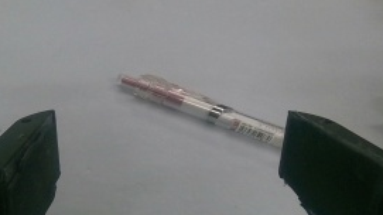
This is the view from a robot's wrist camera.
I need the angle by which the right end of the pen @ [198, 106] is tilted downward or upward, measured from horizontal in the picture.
Down by 22°.

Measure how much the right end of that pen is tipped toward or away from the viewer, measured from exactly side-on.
Away by 4°.

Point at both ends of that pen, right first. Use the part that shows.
[283, 140] and [119, 75]

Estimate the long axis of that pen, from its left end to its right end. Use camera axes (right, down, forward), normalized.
[0.93, 0.37, 0.05]

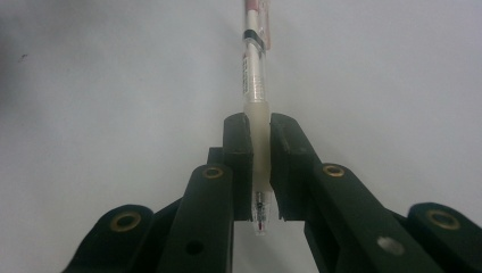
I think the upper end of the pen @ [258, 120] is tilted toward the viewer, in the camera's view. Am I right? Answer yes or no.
No.

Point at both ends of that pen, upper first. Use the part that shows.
[253, 0] and [262, 234]

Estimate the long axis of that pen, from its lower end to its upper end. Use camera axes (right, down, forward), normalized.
[-0.02, -0.96, 0.29]

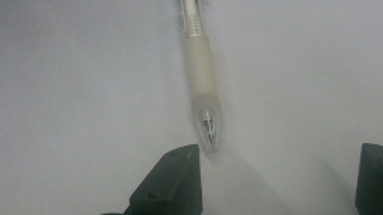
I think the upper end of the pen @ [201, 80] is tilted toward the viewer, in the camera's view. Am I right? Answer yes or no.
No.

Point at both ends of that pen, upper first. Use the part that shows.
[189, 0] and [212, 151]

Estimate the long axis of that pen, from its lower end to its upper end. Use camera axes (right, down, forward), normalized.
[-0.09, -0.80, 0.59]

